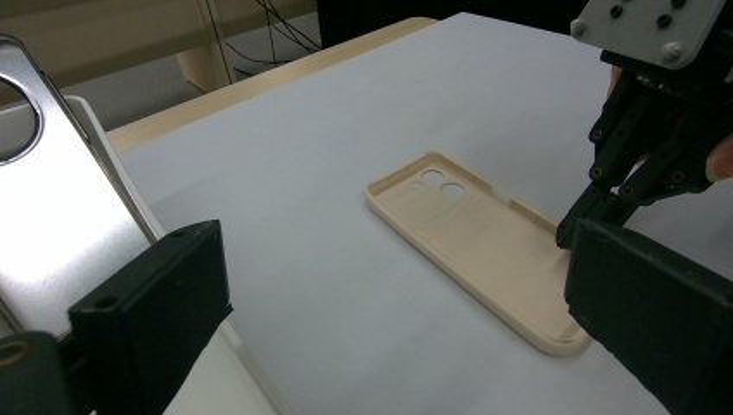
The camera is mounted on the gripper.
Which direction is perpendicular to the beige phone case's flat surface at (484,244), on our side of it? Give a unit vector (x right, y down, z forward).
[-0.03, -0.73, -0.68]

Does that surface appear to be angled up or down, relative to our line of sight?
up

